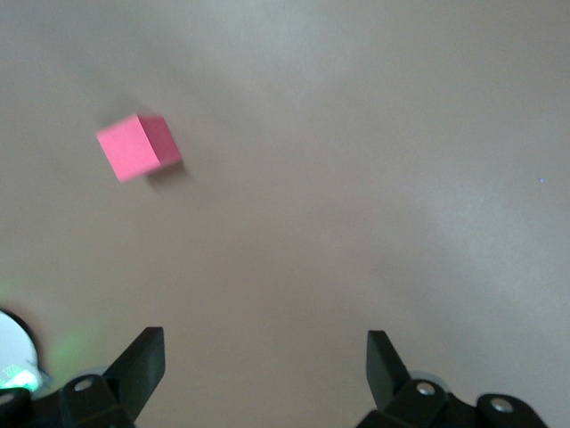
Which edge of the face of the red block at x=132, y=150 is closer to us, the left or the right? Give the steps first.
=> Normal (right, down, forward): [-0.13, 0.26, -0.96]
Result: the right edge
